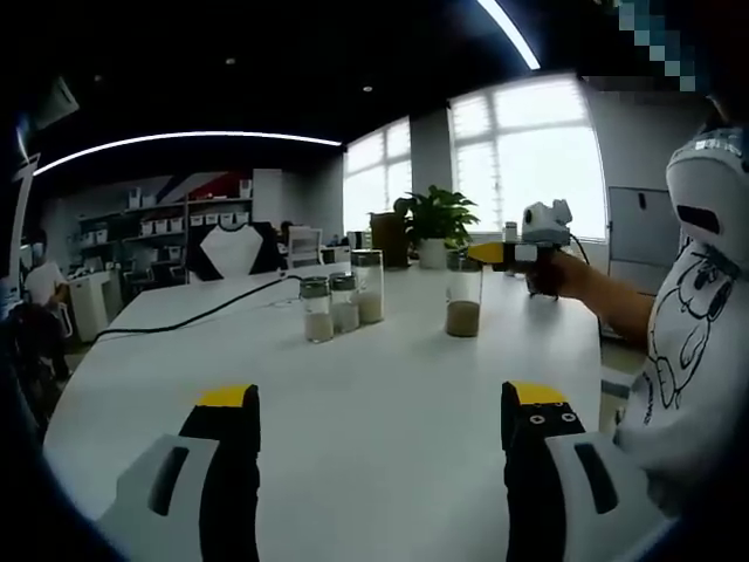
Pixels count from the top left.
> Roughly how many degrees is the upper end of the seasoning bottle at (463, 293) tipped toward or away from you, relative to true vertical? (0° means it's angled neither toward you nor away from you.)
Toward by 1 degree.
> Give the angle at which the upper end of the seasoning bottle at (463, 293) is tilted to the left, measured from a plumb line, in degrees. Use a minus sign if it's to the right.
2
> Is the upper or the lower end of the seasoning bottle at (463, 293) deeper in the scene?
Lower.
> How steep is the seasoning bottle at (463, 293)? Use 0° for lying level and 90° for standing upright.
87 degrees.
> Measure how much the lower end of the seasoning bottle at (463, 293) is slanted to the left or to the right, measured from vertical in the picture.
Left by 1 degree.
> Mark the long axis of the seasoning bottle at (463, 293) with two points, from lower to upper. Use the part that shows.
(462, 336) and (463, 250)
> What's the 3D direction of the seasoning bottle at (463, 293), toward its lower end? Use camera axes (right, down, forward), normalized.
(0.07, 0.98, 0.19)
